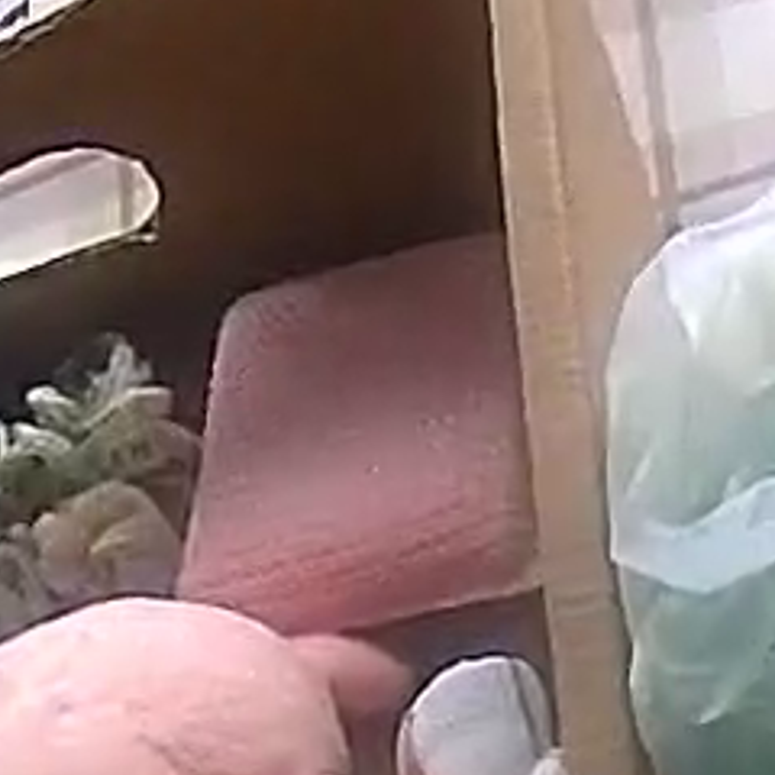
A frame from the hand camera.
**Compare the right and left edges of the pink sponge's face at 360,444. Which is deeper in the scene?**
the left edge

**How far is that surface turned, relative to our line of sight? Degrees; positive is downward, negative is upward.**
-39

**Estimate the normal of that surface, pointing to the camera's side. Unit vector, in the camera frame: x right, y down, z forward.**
[-0.39, -0.60, -0.70]

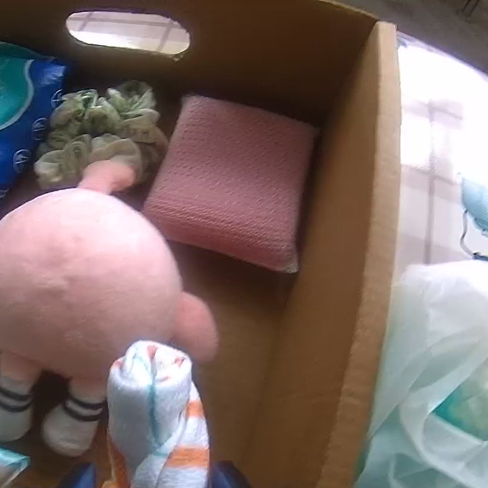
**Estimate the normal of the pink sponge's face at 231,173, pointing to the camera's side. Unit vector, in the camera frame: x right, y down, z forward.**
[0.08, -0.45, -0.89]

